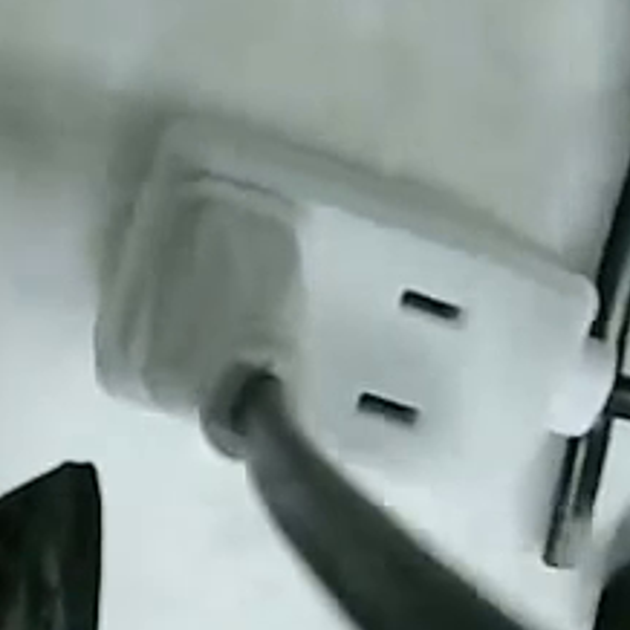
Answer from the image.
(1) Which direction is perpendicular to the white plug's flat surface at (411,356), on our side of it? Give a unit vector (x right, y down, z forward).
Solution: (0.11, 0.35, -0.93)
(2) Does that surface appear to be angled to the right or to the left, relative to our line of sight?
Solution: To the right
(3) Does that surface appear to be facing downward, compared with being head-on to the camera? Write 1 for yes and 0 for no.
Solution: 1
